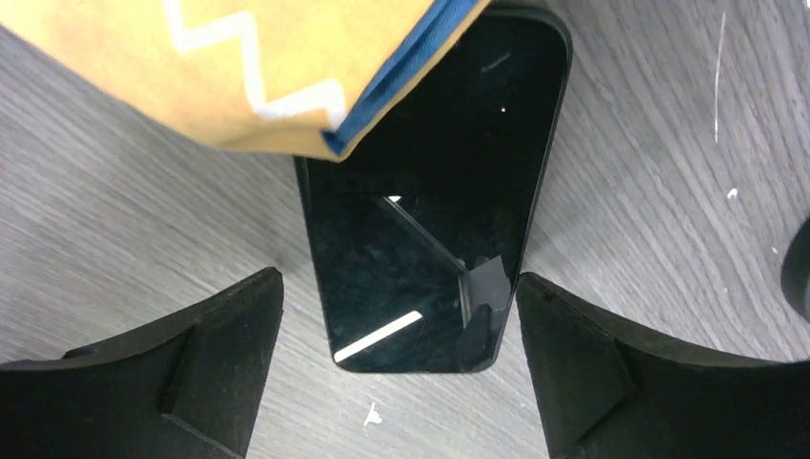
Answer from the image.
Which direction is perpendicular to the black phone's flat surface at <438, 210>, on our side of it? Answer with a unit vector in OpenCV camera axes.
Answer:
(0.00, 0.60, -0.80)
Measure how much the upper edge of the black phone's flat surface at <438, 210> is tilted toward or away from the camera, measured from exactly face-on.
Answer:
34 deg toward the camera.
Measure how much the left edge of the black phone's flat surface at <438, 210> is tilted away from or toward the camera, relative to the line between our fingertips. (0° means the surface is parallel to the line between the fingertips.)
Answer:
0 deg.
